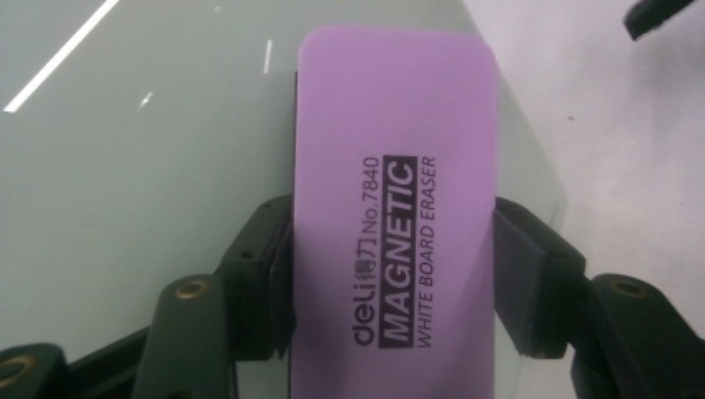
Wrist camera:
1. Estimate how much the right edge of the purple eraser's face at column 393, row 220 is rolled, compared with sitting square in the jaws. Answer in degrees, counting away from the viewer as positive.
4
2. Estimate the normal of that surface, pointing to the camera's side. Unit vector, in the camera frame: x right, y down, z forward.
x=0.07, y=-0.05, z=-1.00
